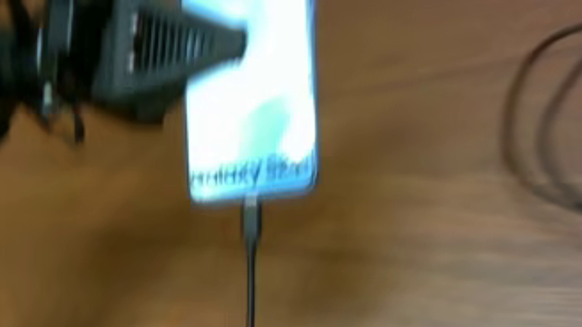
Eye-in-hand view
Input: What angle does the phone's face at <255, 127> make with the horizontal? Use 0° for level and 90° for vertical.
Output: 18°
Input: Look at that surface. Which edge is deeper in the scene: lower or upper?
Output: upper
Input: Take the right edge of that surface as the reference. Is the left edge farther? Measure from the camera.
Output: yep
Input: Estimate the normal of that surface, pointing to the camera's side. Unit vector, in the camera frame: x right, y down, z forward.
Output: [-0.27, -0.22, -0.94]
